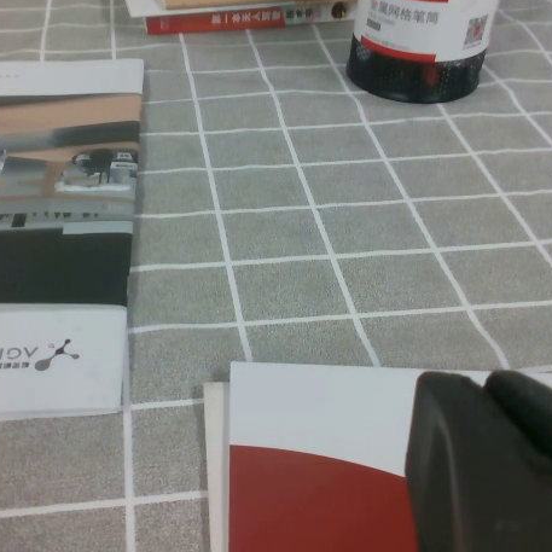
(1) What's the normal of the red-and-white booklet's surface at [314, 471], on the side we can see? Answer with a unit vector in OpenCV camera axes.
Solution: (0.06, -0.75, -0.65)
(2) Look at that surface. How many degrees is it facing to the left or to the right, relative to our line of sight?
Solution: Right by 7 degrees.
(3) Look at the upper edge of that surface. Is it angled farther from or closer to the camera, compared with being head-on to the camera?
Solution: Farther.
